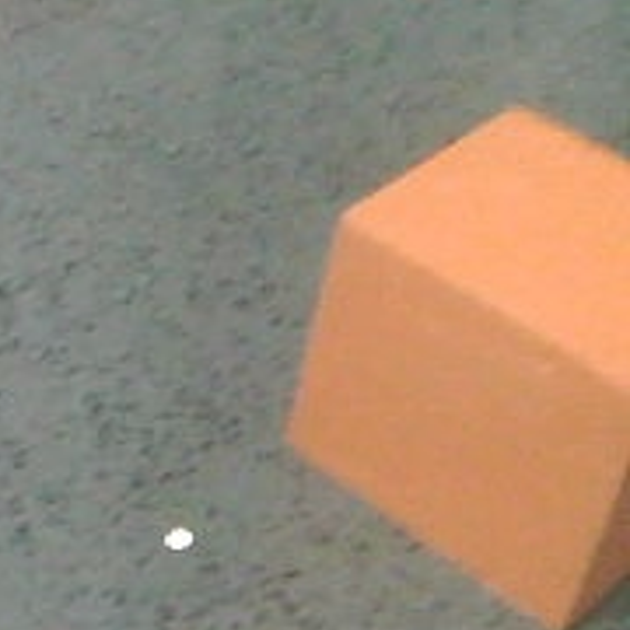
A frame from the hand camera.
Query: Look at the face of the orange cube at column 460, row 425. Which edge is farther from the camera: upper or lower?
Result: The lower edge.
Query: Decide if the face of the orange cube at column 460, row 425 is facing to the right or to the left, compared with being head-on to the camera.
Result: To the left.
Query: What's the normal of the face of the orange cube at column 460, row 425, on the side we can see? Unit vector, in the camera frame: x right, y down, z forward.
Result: [-0.59, 0.43, -0.68]
